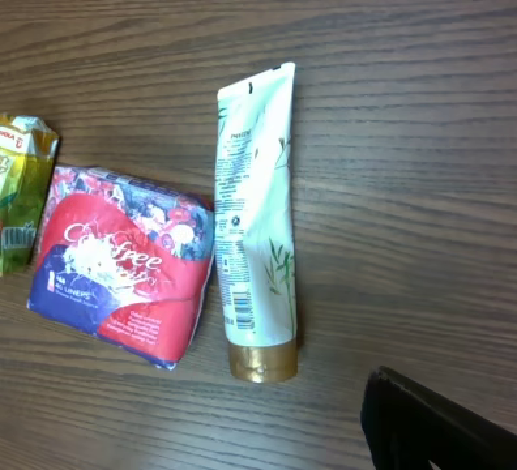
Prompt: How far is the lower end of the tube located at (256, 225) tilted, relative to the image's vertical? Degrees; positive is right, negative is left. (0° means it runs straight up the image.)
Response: 3

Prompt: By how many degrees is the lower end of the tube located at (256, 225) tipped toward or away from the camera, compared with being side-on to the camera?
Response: Toward by 1 deg.

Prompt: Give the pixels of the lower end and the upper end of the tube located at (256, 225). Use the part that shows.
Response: (262, 382) and (248, 67)

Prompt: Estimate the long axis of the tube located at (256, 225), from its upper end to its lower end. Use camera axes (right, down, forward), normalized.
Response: [0.04, 1.00, 0.00]

